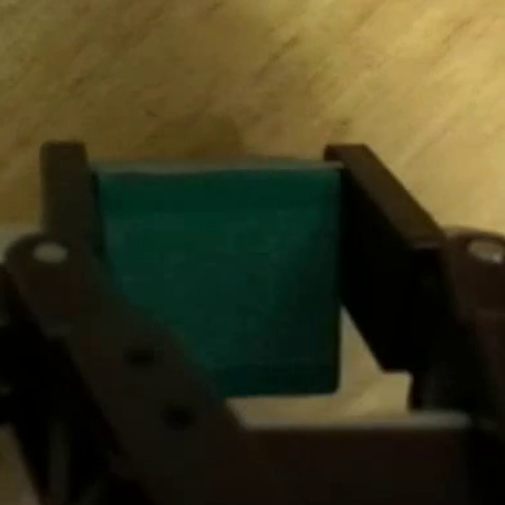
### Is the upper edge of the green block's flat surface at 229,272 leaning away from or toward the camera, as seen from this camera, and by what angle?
toward the camera by 6°

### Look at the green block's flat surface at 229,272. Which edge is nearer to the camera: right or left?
the left edge

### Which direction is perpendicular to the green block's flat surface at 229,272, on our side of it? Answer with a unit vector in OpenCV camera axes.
(0.21, 0.09, -0.97)

